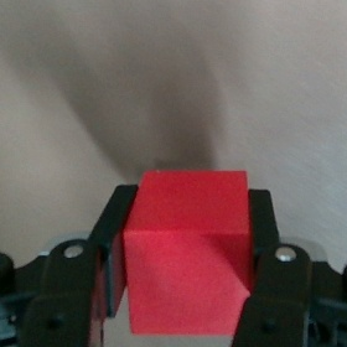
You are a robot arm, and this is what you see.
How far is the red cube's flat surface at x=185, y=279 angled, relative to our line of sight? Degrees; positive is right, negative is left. -5
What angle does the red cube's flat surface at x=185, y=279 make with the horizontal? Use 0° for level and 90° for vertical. 2 degrees
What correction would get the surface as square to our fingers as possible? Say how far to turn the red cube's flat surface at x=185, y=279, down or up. turn it 6 degrees up
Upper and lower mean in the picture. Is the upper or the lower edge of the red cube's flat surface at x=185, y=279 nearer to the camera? upper
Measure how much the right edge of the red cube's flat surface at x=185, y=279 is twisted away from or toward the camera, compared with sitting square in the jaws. 0 degrees
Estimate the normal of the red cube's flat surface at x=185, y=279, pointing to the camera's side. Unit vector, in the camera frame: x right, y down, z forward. [-0.10, 0.42, -0.90]
